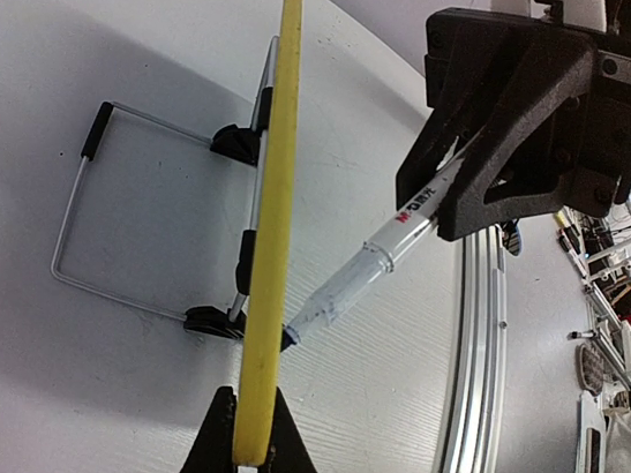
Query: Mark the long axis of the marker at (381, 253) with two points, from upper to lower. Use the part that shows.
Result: (472, 150) and (283, 348)
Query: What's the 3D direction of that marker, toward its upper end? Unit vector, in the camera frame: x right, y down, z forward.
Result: x=0.70, y=-0.62, z=0.35
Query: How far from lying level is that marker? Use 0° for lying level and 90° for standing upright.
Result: 22 degrees
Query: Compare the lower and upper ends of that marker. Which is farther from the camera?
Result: The upper end
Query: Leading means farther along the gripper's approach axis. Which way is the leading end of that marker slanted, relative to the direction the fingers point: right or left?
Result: Right
